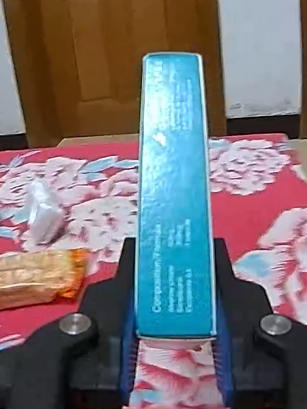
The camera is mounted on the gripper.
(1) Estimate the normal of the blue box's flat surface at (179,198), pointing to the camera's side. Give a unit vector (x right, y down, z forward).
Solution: (-0.07, -0.40, -0.92)
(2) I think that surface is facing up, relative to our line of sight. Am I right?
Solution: yes
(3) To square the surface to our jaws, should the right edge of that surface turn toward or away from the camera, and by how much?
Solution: turn it away from the camera by 2°
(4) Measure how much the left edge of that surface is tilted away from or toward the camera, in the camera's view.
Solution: away by 1°
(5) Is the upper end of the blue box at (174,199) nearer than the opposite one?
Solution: no
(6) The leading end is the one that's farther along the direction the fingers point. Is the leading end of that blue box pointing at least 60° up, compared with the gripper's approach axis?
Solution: no
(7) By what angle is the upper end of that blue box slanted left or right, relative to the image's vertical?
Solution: left by 1°
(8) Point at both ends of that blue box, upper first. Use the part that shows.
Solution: (172,53) and (177,346)
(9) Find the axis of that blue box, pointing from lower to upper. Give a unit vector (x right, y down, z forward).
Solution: (0.01, -0.92, 0.40)
